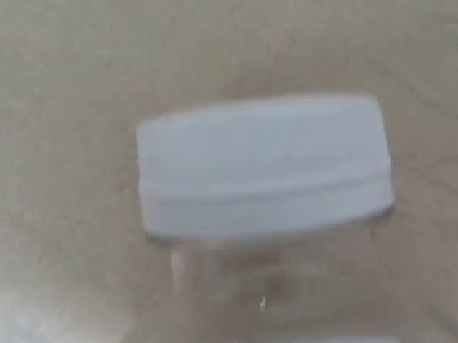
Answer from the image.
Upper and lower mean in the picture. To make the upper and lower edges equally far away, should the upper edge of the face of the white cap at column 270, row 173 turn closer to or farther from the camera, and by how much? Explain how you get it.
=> Normal (right, down, forward): (-0.06, 0.09, -0.99)
Result: turn it 5° farther from the camera
